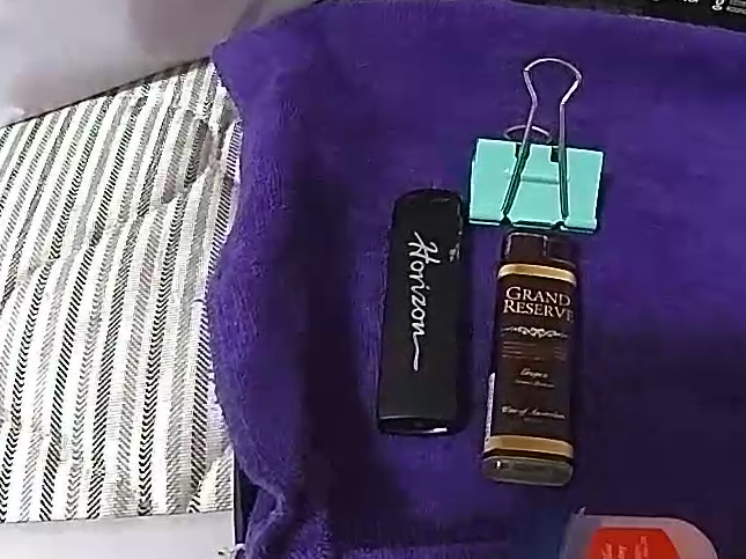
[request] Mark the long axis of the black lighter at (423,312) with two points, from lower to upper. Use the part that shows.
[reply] (419,436) and (432,188)
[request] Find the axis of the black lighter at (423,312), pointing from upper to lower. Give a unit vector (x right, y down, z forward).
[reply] (-0.08, 0.79, -0.60)
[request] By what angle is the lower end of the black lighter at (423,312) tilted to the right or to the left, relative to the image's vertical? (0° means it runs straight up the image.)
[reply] To the left by 3 degrees
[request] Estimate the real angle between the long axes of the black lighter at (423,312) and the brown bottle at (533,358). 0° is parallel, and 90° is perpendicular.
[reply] 4 degrees
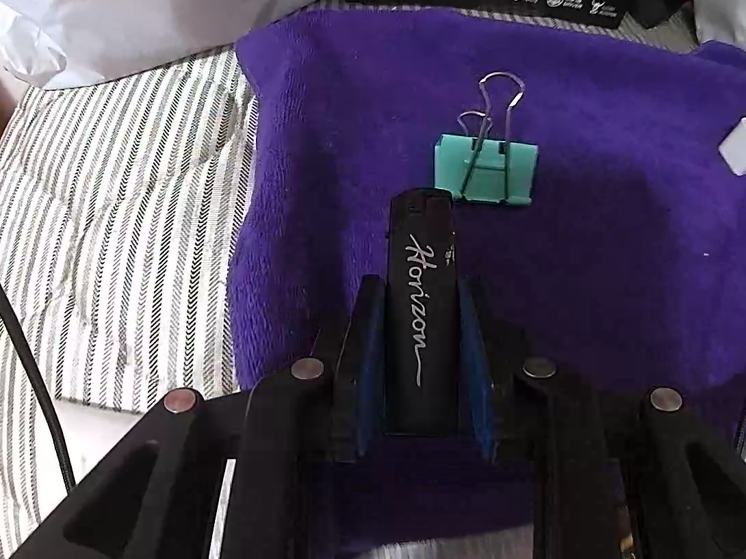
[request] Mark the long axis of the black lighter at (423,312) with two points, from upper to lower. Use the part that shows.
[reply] (427,189) and (417,435)
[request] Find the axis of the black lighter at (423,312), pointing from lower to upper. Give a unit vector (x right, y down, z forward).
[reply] (0.09, -0.95, 0.29)
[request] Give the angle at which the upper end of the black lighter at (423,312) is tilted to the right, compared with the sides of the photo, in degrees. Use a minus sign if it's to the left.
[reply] 2
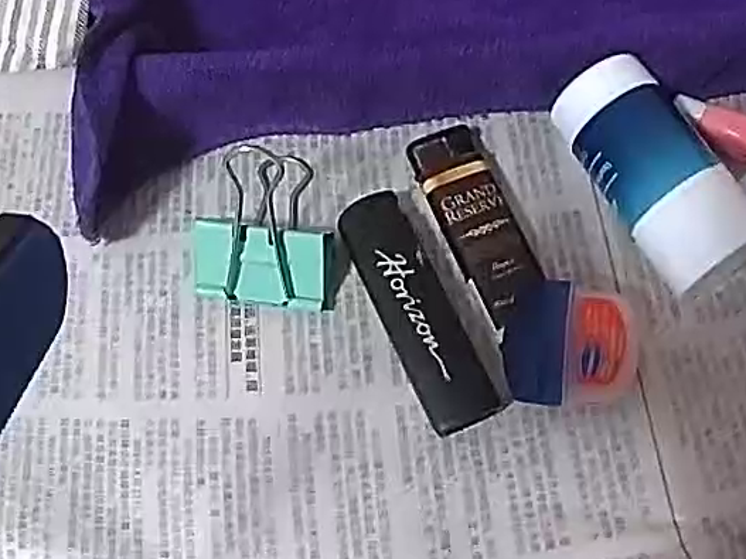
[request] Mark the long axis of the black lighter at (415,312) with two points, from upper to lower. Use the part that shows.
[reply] (360,197) and (472,425)
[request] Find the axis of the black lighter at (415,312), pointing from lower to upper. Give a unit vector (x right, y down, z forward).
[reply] (-0.38, -0.85, 0.37)
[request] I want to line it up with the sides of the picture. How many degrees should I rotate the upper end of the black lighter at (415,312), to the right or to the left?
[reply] Turn it to the right by 26 degrees
